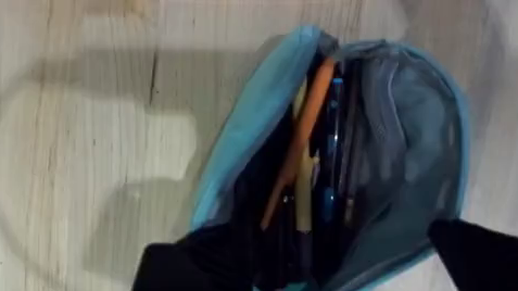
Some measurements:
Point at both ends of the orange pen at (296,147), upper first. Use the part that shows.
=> (332,58) and (263,230)
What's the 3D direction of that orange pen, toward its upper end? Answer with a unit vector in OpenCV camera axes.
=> x=0.36, y=-0.93, z=0.00
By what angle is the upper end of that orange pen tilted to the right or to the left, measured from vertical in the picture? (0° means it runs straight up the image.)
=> 22 degrees right
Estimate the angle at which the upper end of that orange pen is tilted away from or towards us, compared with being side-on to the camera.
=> 2 degrees away
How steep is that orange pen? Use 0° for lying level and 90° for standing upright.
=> 2 degrees
